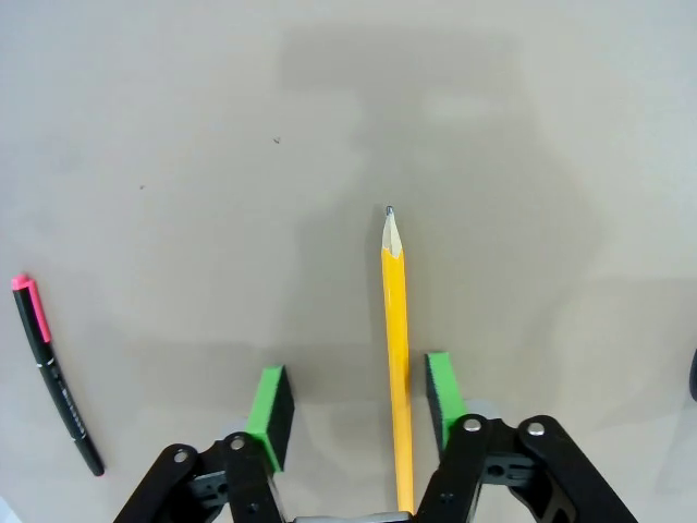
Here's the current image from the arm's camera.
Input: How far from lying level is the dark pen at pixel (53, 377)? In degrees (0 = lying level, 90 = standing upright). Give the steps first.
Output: Ends: upper (19, 275); lower (101, 474)
Axis, lower to upper (right, down, forward): [-0.04, -0.95, -0.31]
Up: [-0.08, 0.31, -0.95]
Result: 0°
